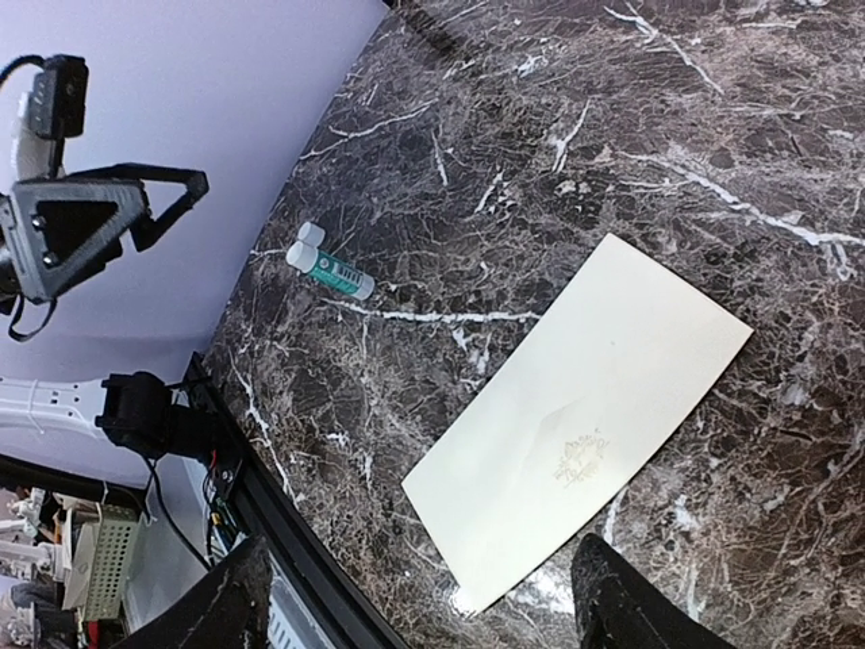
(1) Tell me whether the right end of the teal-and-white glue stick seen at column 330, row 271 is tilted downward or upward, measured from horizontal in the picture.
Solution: downward
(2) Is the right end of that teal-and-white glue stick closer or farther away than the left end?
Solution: farther away
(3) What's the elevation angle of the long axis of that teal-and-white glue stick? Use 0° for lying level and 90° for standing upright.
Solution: 90 degrees
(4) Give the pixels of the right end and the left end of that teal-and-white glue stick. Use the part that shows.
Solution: column 372, row 292 and column 288, row 250
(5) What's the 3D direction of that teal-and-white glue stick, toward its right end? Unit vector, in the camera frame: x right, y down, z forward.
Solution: (0.64, 0.33, 0.69)
